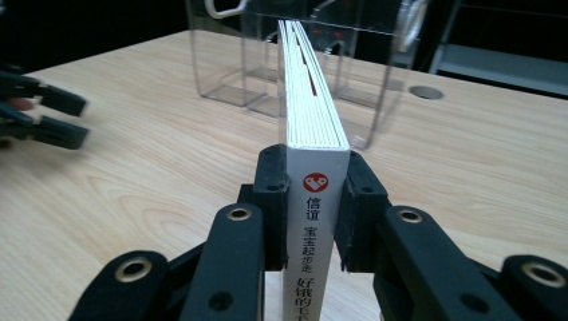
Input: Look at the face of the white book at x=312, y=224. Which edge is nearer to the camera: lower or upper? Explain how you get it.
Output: Normal (right, down, forward): (0.05, 0.48, -0.88)
Result: upper
